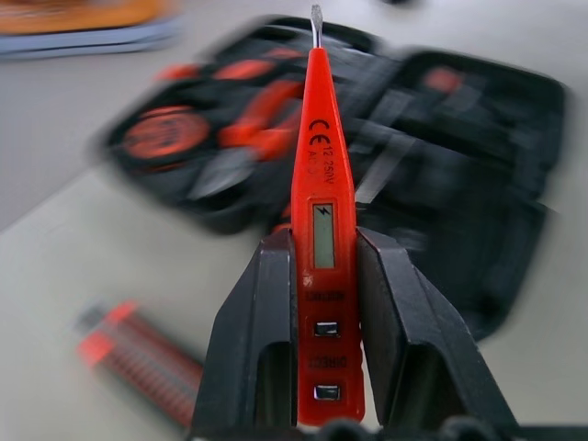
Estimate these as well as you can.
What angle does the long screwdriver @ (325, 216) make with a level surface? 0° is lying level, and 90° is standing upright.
20 degrees.
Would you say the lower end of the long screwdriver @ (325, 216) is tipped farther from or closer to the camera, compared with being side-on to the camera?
Closer.
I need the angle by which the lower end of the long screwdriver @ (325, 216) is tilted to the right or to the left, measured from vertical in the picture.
2 degrees right.
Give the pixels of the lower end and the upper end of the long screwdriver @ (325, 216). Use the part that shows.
(334, 425) and (316, 5)
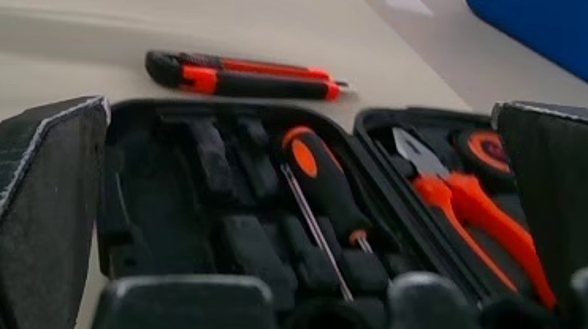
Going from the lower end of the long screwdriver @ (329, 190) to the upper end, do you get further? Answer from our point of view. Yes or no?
Yes.
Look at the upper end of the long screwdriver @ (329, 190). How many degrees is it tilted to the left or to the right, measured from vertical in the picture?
32 degrees left.
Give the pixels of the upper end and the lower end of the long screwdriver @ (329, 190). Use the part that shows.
(291, 128) and (368, 253)
